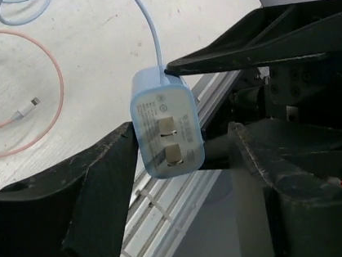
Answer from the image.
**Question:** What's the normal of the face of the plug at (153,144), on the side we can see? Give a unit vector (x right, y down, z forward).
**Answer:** (0.05, 0.35, -0.94)

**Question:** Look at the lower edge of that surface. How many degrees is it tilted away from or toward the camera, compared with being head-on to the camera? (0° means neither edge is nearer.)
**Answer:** 23 deg away from the camera

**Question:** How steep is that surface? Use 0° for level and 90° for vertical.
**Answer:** 44 deg

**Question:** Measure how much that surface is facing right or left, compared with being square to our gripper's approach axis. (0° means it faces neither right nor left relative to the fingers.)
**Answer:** 9 deg right

